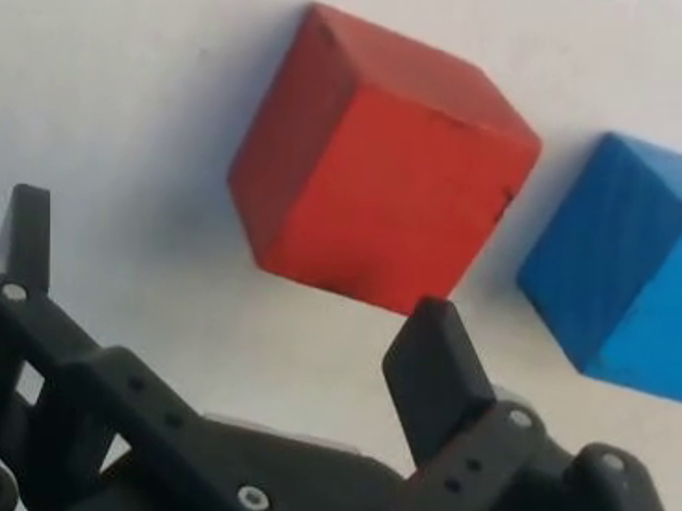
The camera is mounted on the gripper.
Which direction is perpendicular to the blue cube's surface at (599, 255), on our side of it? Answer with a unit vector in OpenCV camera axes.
[-0.88, -0.24, -0.41]
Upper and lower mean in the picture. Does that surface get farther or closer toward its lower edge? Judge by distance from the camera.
closer
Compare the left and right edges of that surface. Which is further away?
the left edge
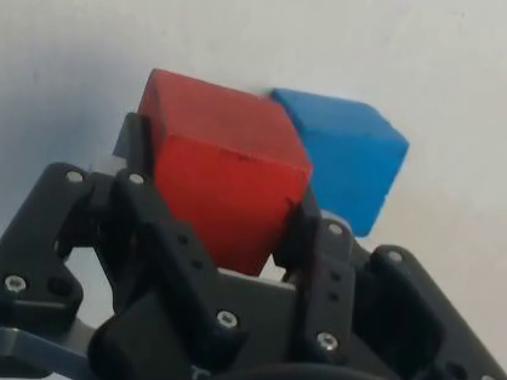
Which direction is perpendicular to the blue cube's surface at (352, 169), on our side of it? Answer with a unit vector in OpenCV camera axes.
[0.25, 0.46, -0.85]
